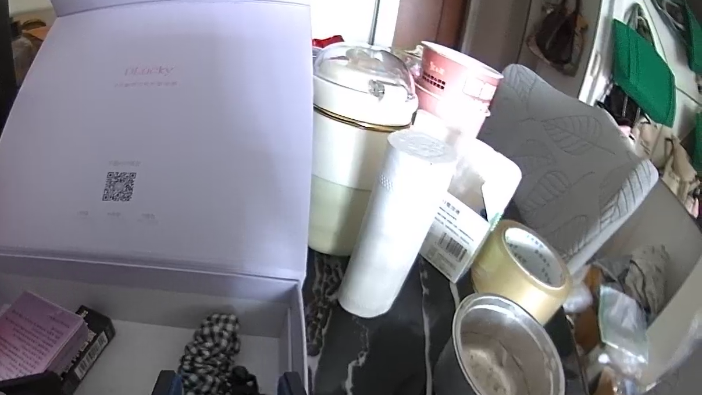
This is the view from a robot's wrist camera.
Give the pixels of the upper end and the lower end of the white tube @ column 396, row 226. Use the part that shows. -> column 430, row 135 and column 356, row 315
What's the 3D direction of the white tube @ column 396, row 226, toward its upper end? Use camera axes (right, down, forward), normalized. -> x=0.25, y=-0.82, z=-0.51
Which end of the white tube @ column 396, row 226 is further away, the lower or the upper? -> Lower.
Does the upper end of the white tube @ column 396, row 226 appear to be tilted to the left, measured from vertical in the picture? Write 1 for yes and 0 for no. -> 0
